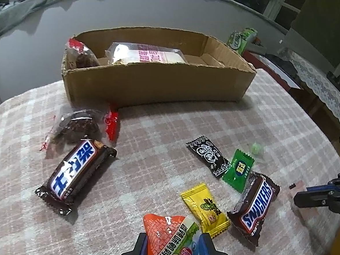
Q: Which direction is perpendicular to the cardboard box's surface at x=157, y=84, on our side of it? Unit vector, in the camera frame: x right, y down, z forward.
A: x=0.32, y=0.77, z=-0.55
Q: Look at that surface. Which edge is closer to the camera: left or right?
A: The left edge
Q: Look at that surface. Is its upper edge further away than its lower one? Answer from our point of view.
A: No
